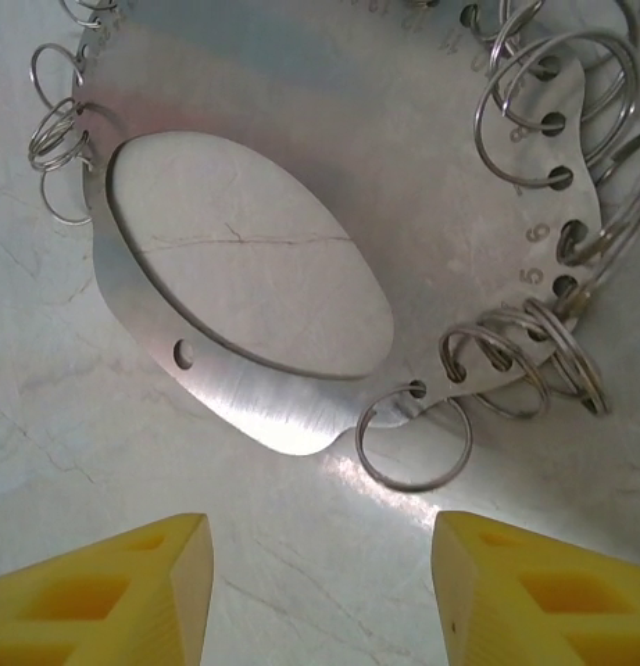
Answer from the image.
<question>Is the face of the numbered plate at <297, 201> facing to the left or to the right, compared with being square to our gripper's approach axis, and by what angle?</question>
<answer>to the left by 38°</answer>
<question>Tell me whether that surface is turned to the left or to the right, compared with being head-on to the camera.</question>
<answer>to the left</answer>
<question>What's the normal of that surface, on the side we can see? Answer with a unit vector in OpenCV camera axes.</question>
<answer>[-0.59, 0.07, -0.81]</answer>
